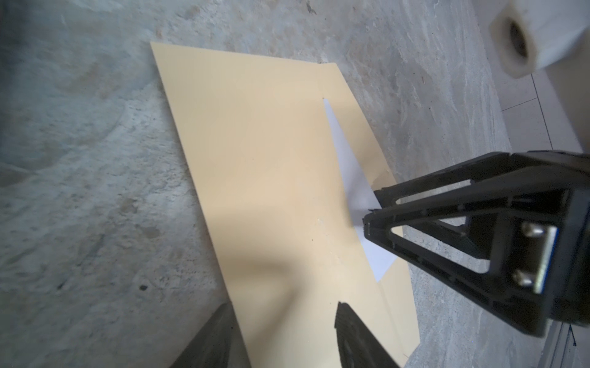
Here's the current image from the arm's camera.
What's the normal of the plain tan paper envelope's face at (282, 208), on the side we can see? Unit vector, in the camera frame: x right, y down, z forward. x=0.55, y=-0.21, z=-0.81
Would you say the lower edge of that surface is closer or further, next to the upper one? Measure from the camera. Closer.
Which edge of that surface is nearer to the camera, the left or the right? Left.
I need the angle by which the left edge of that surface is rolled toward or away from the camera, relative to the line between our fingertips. Toward by 30 degrees.
